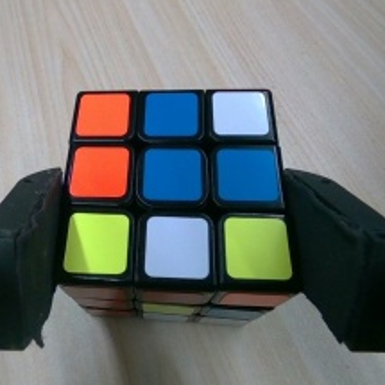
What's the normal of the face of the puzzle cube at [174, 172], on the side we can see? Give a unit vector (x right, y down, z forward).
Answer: [0.05, -0.38, -0.92]
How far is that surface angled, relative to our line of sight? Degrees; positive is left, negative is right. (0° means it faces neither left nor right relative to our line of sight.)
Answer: -1
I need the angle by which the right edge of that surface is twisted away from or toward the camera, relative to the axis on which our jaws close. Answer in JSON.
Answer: {"direction": "toward", "degrees": 5}
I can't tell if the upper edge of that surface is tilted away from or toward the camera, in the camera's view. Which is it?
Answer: away
